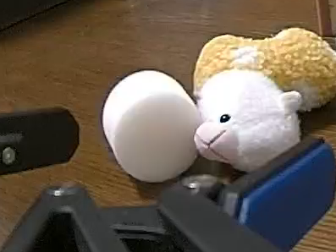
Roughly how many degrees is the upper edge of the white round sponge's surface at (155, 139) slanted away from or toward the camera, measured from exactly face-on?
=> toward by 22°
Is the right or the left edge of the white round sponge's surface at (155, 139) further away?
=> right
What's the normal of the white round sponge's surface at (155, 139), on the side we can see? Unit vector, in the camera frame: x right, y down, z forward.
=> (0.22, 0.35, -0.91)
